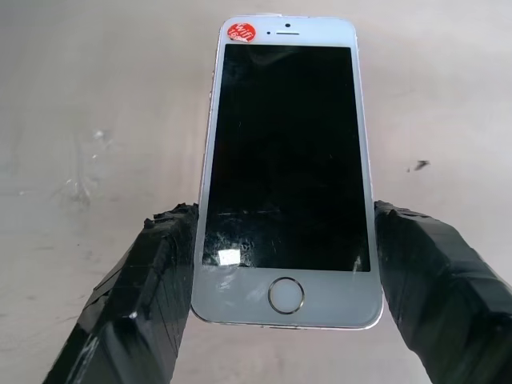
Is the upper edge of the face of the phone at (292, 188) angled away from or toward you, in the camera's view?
Away from me

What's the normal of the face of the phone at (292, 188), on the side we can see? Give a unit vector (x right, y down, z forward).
x=-0.01, y=-0.37, z=-0.93

